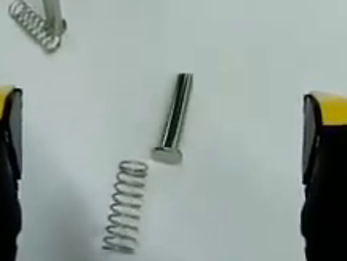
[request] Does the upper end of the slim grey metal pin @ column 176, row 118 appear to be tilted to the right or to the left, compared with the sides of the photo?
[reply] Right
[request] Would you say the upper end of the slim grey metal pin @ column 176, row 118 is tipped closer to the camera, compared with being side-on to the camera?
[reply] No
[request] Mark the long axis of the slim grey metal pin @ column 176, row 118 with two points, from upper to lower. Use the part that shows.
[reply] column 186, row 73 and column 165, row 163
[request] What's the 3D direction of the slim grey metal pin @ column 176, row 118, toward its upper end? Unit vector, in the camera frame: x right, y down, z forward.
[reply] (0.19, -0.86, 0.48)
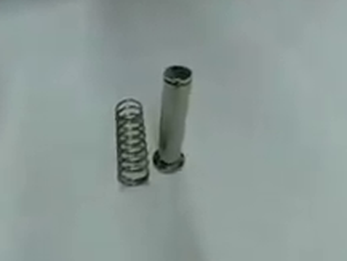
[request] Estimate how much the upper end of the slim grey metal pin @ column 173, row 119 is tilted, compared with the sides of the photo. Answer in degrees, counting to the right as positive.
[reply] 7
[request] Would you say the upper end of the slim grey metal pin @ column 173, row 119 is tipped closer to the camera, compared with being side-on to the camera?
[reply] Yes
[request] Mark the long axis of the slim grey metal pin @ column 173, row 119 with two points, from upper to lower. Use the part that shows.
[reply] column 179, row 66 and column 166, row 172
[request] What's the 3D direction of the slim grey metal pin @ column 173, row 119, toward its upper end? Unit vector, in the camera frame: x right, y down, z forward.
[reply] (0.09, -0.69, -0.72)
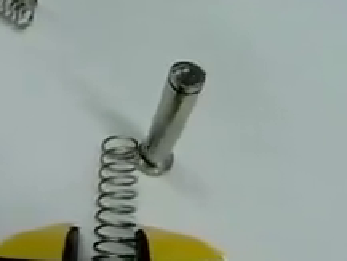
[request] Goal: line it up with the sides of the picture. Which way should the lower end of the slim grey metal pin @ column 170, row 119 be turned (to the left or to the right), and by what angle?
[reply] Turn it right by 21 degrees
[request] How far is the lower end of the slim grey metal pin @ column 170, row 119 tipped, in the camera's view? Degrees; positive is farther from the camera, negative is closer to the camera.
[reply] 56
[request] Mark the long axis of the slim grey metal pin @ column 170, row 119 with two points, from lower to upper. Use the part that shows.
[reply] column 148, row 174 and column 191, row 62
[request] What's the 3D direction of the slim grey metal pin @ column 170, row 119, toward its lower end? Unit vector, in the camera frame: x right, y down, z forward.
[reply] (-0.22, 0.52, 0.82)
